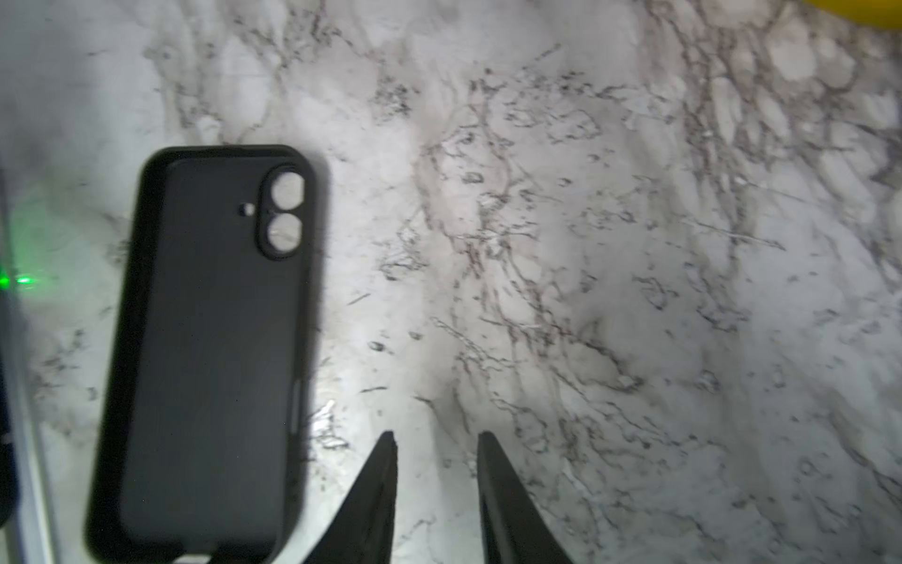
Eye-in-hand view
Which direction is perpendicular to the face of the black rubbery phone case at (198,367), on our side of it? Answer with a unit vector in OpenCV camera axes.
x=0.02, y=-0.12, z=-0.99
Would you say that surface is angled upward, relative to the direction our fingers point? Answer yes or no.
Yes
